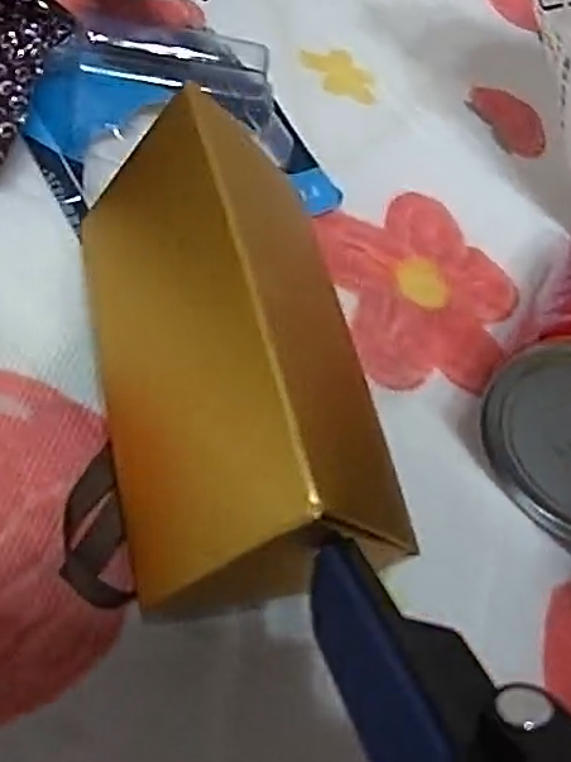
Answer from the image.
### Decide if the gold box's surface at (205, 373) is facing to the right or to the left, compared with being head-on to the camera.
Left.

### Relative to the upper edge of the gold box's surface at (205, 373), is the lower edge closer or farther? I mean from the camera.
Closer.

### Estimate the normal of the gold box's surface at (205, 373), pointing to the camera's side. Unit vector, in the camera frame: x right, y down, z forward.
[-0.68, -0.18, -0.71]

